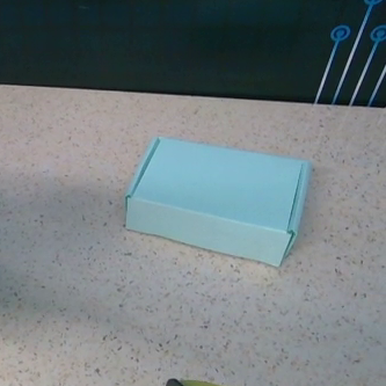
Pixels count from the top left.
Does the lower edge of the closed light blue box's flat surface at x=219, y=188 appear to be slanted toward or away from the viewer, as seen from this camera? Toward the viewer
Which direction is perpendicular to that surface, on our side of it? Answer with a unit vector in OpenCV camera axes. [0.08, -0.71, -0.70]
